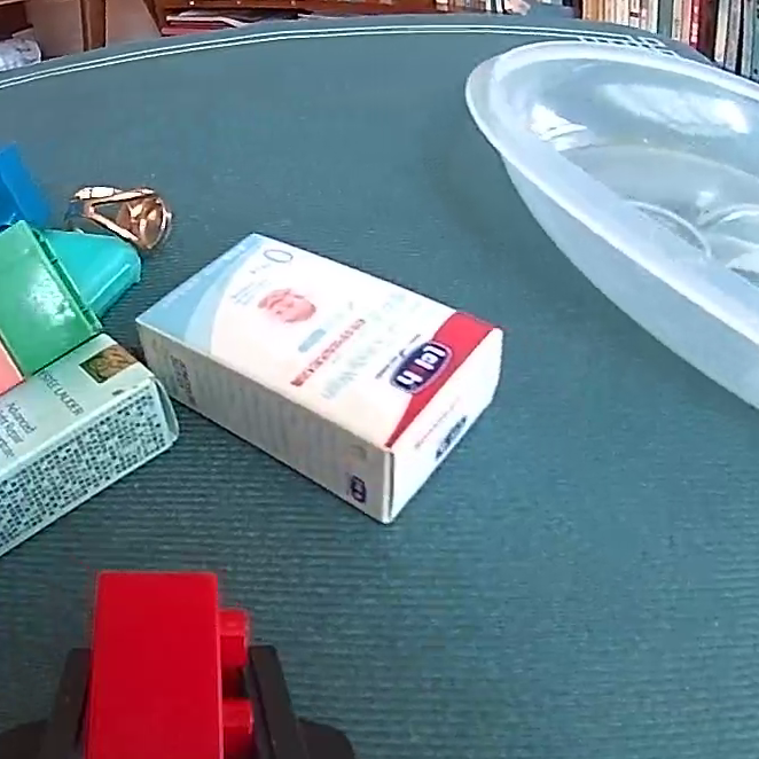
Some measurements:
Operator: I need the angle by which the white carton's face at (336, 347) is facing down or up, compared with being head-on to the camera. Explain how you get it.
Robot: Normal (right, down, forward): x=0.00, y=-0.72, z=-0.69
Result: up by 49 degrees
